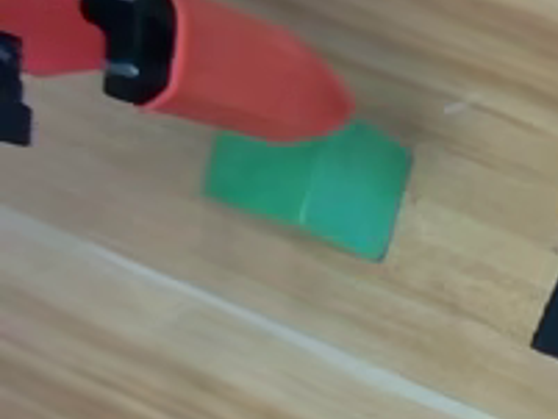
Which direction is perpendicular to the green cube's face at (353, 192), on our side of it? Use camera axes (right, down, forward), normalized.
x=0.71, y=0.16, z=-0.68
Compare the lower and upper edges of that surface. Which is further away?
Lower.
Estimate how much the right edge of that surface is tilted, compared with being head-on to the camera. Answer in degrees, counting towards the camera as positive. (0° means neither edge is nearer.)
-49
